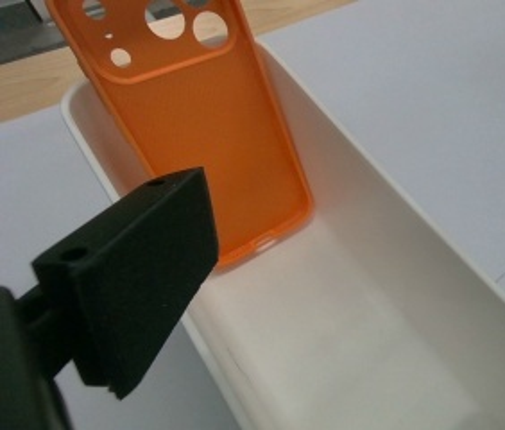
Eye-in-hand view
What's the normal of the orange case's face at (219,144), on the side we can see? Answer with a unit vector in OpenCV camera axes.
x=0.29, y=0.35, z=-0.89
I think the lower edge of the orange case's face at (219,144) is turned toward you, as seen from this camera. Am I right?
no
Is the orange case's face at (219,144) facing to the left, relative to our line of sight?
no
